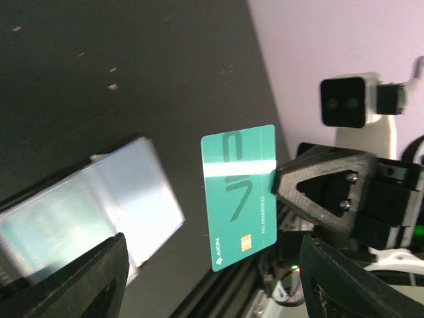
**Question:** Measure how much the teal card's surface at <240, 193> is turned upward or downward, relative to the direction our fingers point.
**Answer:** 13° upward

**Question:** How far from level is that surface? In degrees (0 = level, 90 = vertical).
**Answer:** 35°

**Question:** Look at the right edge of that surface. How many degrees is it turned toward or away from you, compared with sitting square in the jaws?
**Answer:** 30° away from me

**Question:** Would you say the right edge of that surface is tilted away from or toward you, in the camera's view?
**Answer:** away from me

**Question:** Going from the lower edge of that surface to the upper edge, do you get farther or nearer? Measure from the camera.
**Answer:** nearer

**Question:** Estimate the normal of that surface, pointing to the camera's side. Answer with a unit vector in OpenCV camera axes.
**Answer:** (0.49, 0.19, -0.85)

